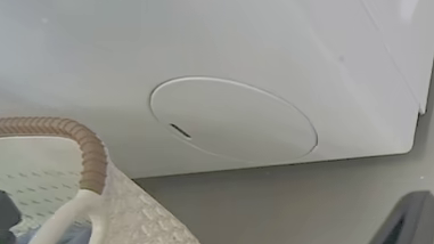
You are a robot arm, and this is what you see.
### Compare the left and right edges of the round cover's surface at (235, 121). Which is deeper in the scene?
The left edge.

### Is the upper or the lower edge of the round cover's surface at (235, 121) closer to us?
The upper edge.

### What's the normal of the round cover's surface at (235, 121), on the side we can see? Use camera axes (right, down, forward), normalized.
x=-0.27, y=0.84, z=-0.48

